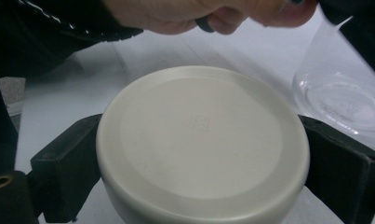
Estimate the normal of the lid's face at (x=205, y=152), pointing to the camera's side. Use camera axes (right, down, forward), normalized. [0.03, -0.67, -0.74]
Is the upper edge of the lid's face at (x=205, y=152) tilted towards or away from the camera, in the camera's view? away
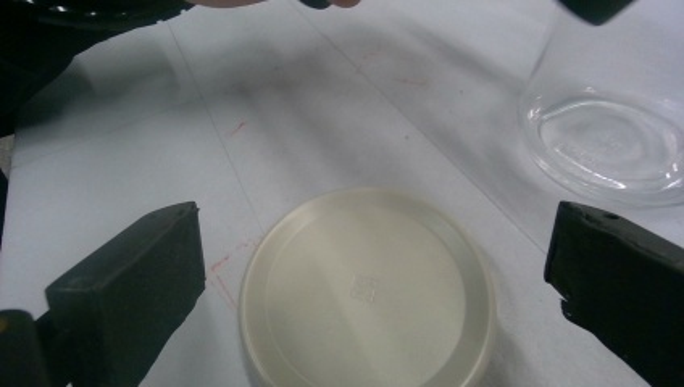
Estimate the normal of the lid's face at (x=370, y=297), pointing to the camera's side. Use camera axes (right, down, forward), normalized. [-0.09, -0.57, -0.82]
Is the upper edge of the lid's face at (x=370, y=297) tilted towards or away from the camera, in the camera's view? away
